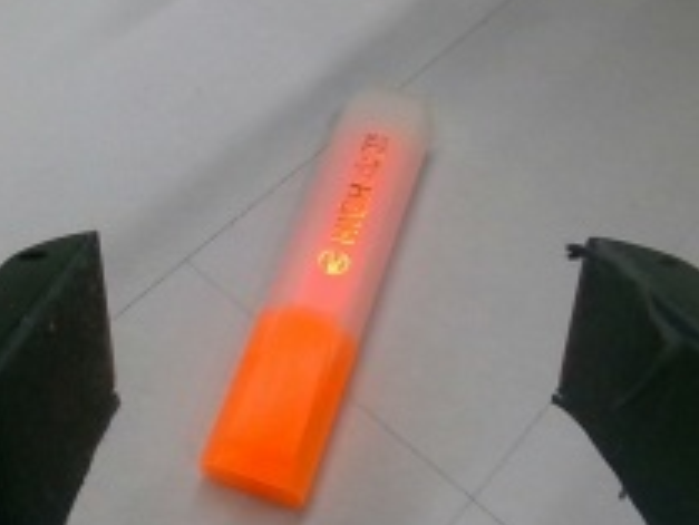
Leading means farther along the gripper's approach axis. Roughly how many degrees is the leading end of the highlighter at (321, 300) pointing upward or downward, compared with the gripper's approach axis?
Up by 45 degrees.
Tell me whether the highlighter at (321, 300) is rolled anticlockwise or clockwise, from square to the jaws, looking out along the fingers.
Clockwise.
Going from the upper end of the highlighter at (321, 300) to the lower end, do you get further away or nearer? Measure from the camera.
Nearer.
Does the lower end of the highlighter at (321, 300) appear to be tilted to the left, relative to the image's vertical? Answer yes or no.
Yes.
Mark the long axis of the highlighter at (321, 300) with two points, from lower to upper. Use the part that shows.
(248, 495) and (398, 97)
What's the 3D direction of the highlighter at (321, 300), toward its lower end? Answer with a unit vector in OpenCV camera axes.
[-0.28, 0.77, -0.57]
